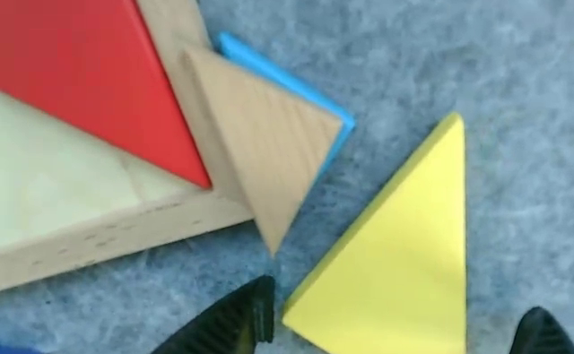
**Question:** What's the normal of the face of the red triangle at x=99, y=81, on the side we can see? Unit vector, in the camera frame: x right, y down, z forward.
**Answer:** (-0.04, 0.28, -0.96)

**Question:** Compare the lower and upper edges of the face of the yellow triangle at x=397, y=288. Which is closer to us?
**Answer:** upper

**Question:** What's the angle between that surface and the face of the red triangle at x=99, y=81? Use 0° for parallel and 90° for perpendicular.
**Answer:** 1 degree

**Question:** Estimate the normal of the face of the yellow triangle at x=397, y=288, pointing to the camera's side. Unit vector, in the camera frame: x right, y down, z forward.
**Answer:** (-0.06, 0.28, -0.96)

